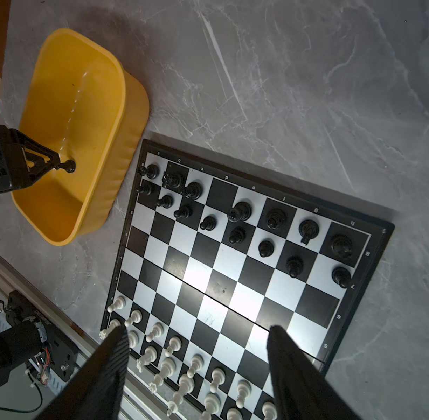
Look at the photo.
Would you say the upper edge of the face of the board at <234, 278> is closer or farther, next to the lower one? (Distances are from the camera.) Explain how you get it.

Normal (right, down, forward): x=-0.35, y=0.09, z=-0.93
Result: Closer.

